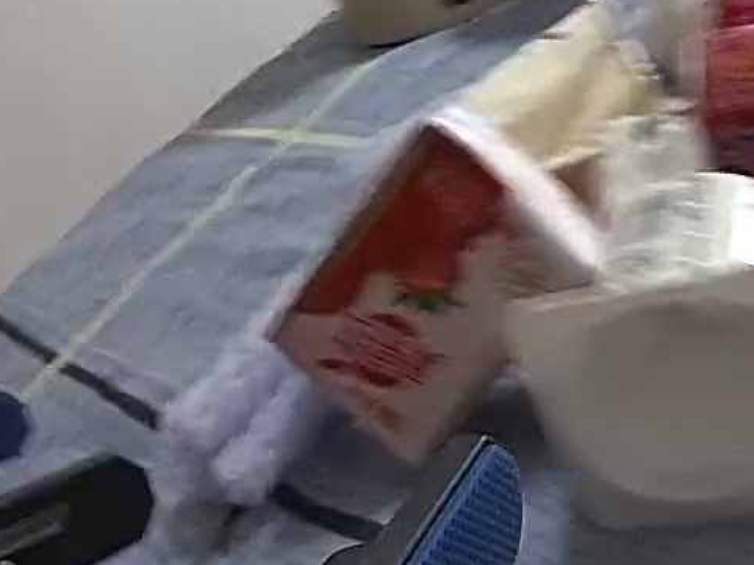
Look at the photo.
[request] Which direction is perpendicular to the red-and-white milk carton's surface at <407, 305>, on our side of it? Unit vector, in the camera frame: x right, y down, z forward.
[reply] x=-0.25, y=0.25, z=-0.94
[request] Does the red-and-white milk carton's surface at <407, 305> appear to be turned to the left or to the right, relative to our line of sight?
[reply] left
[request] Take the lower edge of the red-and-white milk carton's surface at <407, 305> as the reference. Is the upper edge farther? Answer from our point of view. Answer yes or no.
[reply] no
